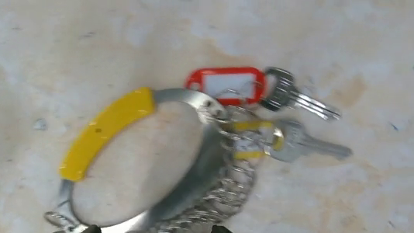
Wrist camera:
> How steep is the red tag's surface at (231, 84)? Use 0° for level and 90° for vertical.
1 degree.
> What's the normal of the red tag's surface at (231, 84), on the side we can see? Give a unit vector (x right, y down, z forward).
x=0.02, y=-0.04, z=-1.00
